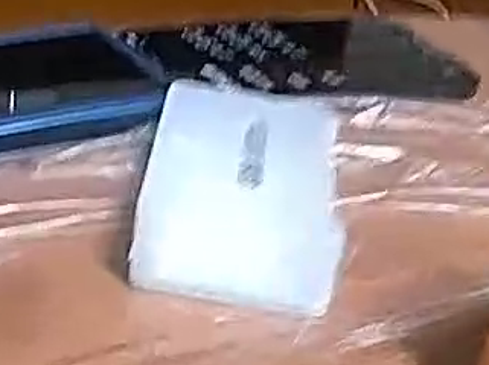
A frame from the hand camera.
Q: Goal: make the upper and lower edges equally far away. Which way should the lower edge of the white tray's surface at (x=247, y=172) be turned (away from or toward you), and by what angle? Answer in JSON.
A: {"turn": "away", "degrees": 57}
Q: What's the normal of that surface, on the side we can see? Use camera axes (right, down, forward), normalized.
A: x=0.20, y=-0.82, z=-0.54
